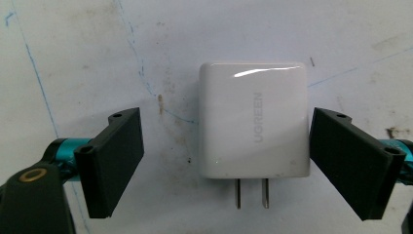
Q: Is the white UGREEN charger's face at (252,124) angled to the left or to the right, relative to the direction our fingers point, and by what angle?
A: 1 degree right
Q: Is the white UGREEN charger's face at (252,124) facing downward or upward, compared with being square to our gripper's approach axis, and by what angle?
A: 20 degrees up
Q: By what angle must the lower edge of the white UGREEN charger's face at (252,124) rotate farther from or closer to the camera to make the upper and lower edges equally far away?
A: Turn it 1 degree farther from the camera
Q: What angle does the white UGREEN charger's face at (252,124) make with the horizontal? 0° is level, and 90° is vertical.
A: 2 degrees
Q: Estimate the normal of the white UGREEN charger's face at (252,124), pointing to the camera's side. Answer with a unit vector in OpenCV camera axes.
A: [0.02, -0.05, -1.00]
